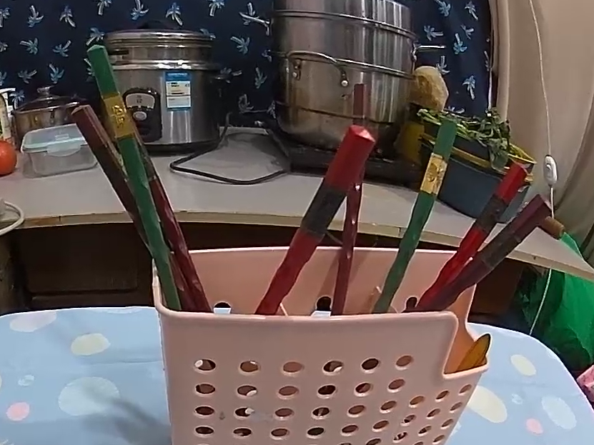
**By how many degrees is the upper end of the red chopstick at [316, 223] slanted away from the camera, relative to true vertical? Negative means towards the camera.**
-15

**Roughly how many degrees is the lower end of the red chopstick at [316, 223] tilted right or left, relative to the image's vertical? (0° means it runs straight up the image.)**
29 degrees left

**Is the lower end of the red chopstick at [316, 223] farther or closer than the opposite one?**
Farther

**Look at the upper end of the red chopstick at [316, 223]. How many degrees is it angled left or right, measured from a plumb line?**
19 degrees right

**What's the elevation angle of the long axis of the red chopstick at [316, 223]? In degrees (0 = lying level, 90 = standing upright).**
66 degrees

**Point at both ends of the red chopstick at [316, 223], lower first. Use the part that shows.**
[262, 316] and [365, 129]

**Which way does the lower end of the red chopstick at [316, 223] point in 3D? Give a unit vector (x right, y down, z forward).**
[-0.39, 0.73, 0.56]

